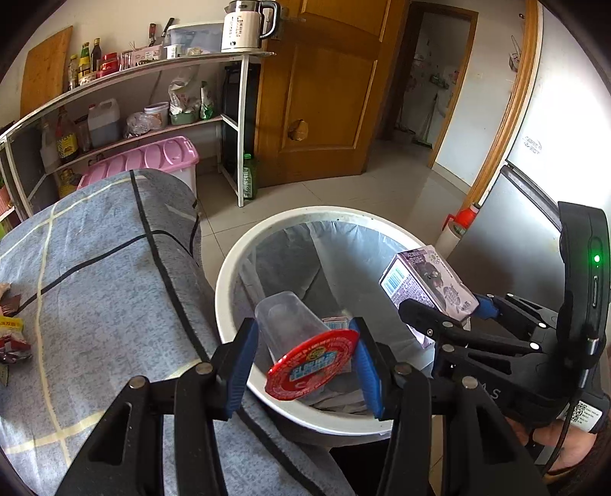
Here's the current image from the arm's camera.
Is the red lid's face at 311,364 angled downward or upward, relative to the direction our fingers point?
down
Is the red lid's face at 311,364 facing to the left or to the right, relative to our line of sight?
right
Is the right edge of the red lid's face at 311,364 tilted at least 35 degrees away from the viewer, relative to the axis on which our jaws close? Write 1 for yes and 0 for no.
0
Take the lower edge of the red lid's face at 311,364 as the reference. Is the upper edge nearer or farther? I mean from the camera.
nearer
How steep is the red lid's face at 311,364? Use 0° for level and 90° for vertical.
73 degrees
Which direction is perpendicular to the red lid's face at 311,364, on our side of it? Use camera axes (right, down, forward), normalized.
[0.47, 0.44, -0.76]
